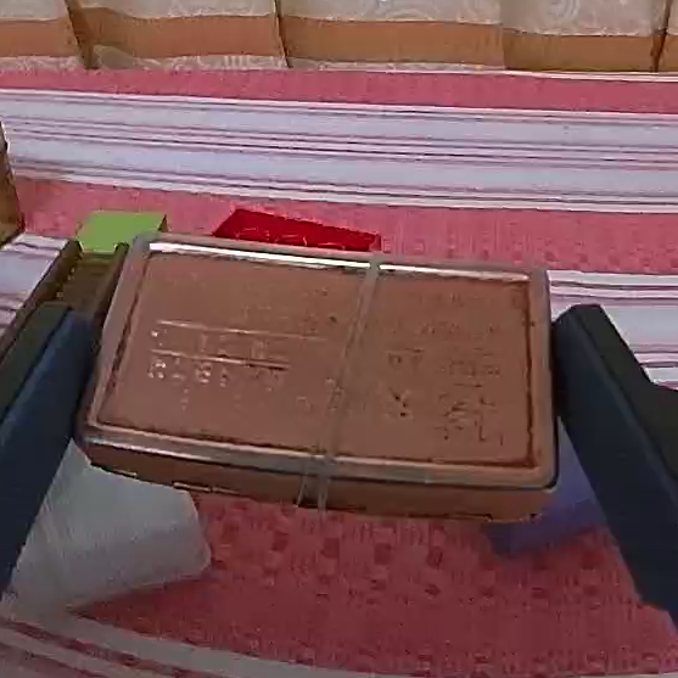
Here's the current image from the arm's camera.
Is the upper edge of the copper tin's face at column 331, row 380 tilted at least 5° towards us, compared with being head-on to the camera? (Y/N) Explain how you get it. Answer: Normal (right, down, forward): x=0.00, y=-0.54, z=-0.84
Result: N
